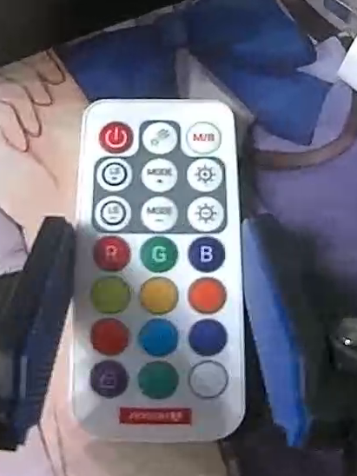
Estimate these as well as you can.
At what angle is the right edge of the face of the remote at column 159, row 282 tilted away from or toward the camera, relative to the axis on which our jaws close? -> Toward by 1 degree.
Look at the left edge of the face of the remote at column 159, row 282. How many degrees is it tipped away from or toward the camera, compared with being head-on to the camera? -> 0 degrees.
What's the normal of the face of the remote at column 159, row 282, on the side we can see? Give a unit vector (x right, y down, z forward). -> (0.04, -0.17, -0.98)
